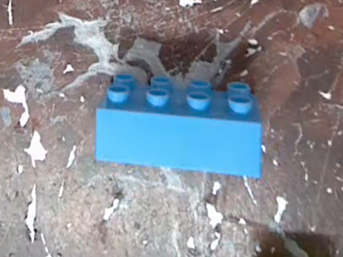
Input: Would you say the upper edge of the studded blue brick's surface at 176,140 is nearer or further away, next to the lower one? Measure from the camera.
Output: Nearer
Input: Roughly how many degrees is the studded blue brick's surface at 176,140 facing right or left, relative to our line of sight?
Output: 5° left
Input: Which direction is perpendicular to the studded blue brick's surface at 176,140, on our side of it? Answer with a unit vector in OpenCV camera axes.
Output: (-0.08, 0.36, -0.93)
